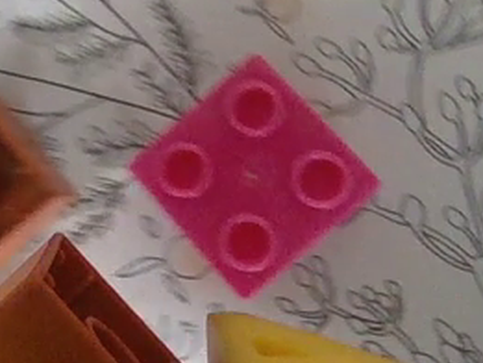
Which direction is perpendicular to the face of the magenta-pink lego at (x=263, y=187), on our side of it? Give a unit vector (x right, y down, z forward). x=0.01, y=-0.02, z=-1.00
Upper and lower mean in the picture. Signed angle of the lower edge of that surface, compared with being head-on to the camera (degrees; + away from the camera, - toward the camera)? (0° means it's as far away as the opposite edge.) -1
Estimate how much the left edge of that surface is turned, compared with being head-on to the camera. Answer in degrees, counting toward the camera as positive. 2
